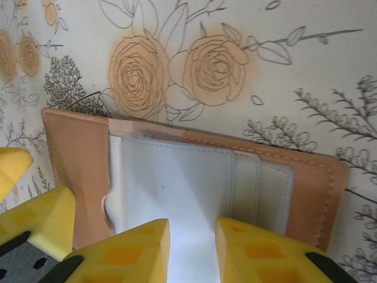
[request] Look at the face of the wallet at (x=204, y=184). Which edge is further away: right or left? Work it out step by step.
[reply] Normal (right, down, forward): (-0.48, 0.24, -0.84)
Result: Left
